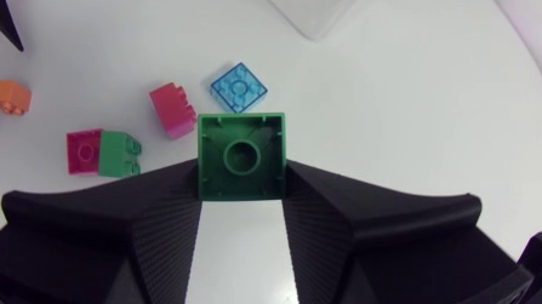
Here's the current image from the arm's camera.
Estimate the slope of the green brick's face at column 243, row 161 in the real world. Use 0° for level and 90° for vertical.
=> 6 degrees
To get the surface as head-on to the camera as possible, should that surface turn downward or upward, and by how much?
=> turn it down by 3 degrees
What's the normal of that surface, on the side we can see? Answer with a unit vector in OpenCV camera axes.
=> (0.12, -0.08, -0.99)
